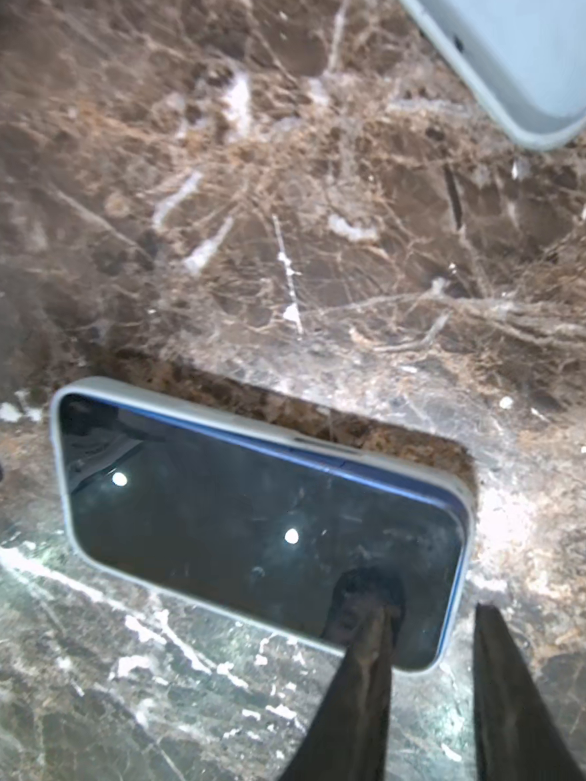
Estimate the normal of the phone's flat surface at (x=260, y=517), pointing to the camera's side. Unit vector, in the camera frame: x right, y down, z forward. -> x=-0.47, y=0.31, z=-0.83
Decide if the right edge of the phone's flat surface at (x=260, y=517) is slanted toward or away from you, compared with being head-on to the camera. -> Toward
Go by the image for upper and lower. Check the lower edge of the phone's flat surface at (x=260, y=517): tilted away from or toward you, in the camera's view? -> Away
